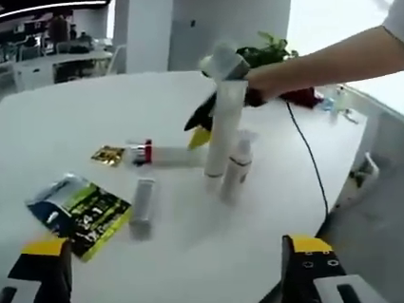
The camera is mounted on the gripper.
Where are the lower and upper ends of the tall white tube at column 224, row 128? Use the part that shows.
column 213, row 178 and column 234, row 78
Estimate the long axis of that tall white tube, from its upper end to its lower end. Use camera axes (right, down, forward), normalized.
x=-0.16, y=0.87, z=0.48
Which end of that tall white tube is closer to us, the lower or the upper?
upper
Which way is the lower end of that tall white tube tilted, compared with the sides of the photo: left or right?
left
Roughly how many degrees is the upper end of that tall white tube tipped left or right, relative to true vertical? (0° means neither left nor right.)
0 degrees
